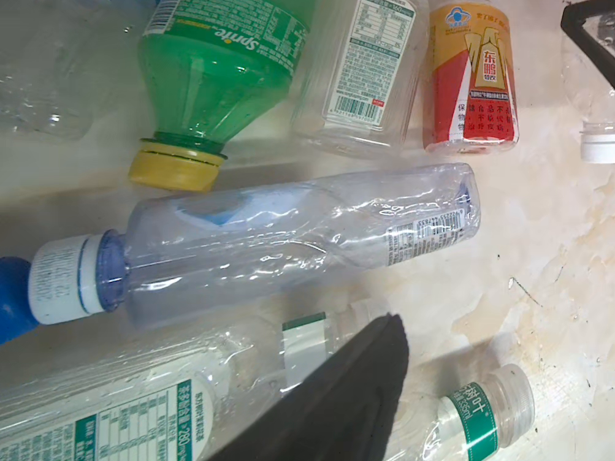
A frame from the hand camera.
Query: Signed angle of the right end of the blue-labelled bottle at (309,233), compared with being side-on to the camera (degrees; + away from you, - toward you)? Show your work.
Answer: Ends: right (478,198); left (28,292)
Axis, left to right (right, down, forward): [0.99, -0.14, -0.06]
Result: -3
